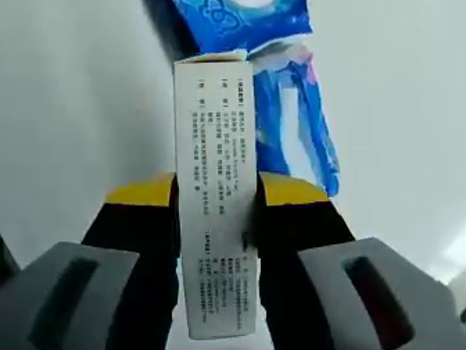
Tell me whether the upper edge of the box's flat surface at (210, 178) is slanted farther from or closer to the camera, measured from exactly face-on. closer to the camera
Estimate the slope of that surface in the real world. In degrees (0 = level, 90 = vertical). 12°
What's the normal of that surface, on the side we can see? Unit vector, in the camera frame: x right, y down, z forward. x=0.10, y=0.14, z=-0.99
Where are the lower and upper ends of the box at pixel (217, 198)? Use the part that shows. (220, 339) and (215, 52)
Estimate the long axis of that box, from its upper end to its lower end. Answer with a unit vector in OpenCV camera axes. x=0.02, y=0.99, z=0.15
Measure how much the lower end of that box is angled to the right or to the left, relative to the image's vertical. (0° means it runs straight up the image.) 1° to the right
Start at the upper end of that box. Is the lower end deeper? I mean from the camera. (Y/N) Y
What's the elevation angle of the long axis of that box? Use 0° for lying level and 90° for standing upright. 5°
